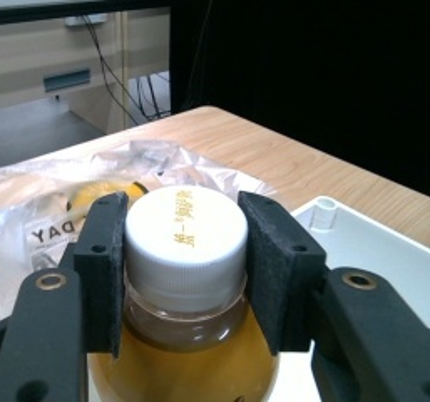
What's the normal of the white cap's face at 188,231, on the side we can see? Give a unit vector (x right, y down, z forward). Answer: x=0.11, y=-0.80, z=-0.59
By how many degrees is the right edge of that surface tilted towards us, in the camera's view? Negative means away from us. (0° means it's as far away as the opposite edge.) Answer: -6
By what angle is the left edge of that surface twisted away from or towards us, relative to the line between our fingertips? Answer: 0°
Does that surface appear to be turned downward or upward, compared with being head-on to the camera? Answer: upward
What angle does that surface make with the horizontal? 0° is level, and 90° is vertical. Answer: 1°
